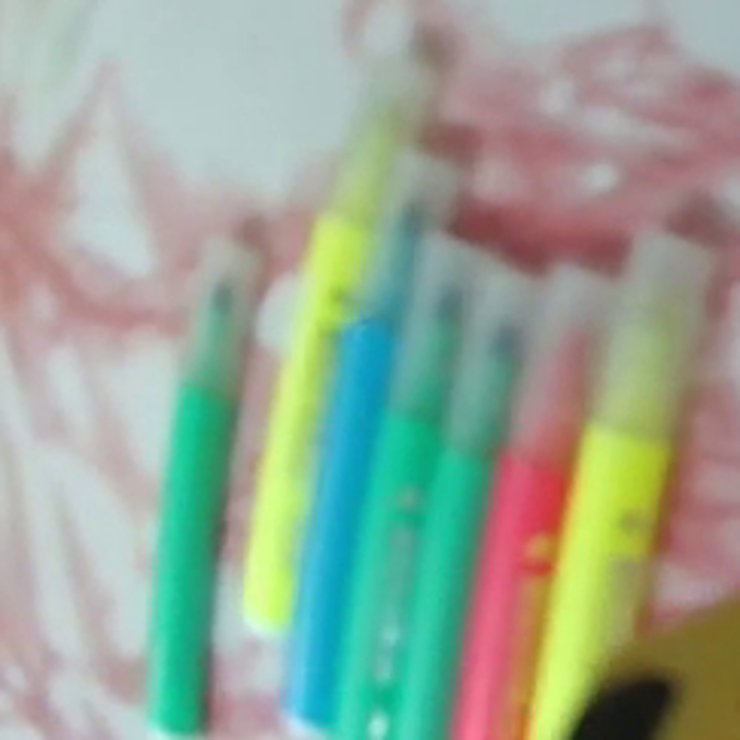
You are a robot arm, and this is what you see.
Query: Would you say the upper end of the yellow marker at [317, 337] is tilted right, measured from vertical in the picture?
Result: Yes
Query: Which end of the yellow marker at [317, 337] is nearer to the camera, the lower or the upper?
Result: The upper end
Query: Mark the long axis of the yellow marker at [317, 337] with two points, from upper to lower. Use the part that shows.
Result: [409, 44] and [257, 629]
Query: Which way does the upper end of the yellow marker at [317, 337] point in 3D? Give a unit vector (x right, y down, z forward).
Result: [0.31, -0.94, -0.17]
